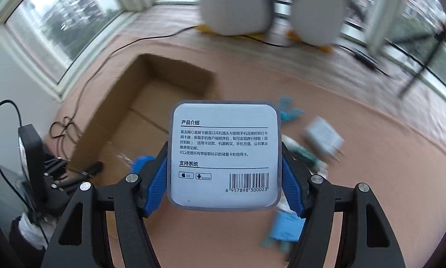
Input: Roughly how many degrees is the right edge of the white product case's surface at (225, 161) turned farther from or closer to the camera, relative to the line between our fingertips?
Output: Farther by 2 degrees.
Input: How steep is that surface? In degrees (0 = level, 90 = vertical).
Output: 14 degrees.
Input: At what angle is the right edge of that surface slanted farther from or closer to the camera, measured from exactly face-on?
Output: Farther by 3 degrees.
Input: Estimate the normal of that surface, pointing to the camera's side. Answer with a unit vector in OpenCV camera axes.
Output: (0.03, -0.16, -0.99)
